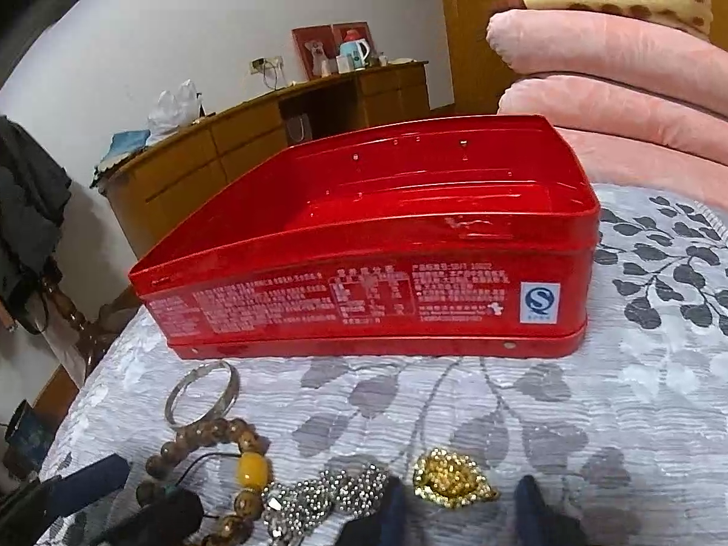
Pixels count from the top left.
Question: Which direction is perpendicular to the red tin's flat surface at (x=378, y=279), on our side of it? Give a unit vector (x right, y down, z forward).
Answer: [-0.29, 0.54, -0.79]

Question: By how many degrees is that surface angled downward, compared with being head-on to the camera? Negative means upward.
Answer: 35

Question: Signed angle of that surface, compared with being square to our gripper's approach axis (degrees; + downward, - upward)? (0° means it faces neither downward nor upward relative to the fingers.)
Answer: 37

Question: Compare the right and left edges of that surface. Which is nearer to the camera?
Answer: Right

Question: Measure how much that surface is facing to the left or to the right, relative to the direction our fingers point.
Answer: 7° left

